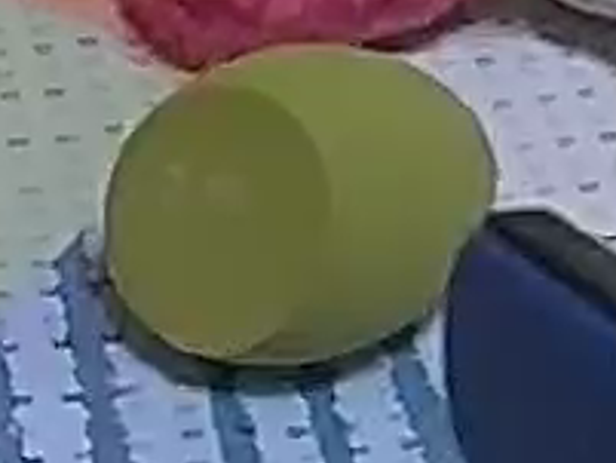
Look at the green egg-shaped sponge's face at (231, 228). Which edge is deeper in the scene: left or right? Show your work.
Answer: Normal (right, down, forward): x=-0.49, y=0.14, z=-0.86
Result: The left edge.
